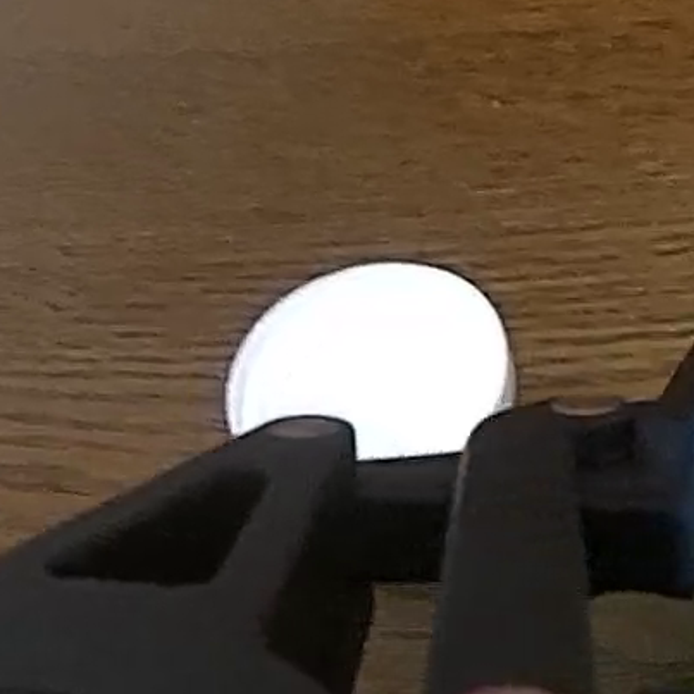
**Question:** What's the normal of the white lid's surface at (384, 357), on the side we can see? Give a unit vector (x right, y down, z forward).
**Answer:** x=-0.27, y=-0.60, z=-0.75

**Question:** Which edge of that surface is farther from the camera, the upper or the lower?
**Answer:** Upper.

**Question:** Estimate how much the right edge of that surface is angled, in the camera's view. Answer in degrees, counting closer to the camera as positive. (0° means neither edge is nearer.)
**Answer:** 18

